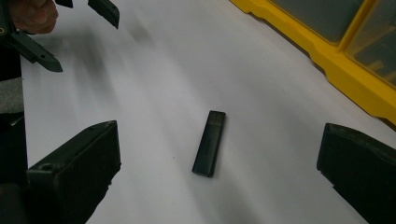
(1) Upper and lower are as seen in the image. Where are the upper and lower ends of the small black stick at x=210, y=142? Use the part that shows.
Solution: x=218, y=111 and x=201, y=174
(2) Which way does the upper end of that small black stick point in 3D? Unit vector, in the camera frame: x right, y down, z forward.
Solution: x=0.27, y=-0.84, z=0.48
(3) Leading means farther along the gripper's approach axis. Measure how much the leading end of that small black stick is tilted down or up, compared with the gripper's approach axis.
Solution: 42° up.
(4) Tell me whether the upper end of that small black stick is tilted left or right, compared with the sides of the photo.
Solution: Right.
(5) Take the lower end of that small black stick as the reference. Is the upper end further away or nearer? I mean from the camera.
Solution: Further away.
